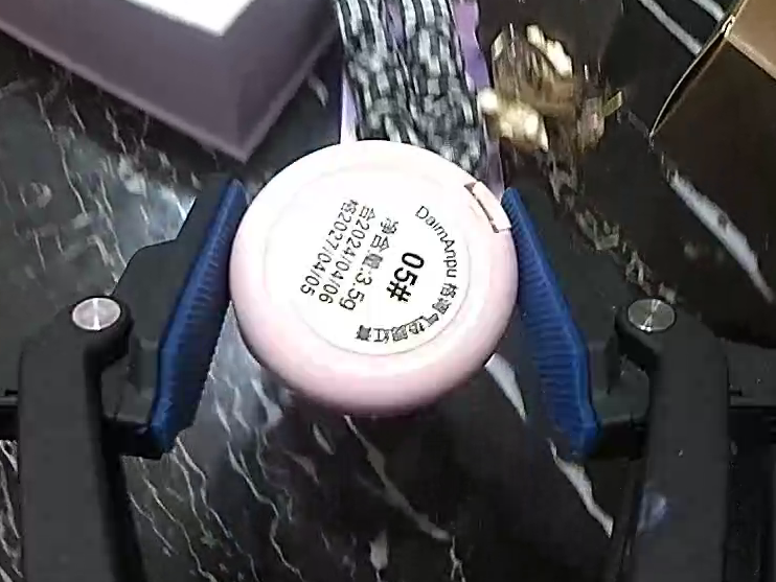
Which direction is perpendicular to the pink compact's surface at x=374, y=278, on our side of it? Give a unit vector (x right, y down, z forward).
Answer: x=0.04, y=-0.22, z=-0.97
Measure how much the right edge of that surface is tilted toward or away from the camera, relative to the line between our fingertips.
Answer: 0°
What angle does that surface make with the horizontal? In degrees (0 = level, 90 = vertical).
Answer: 7°
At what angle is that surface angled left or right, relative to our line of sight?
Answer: 1° right
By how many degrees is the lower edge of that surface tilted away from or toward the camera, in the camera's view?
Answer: 14° toward
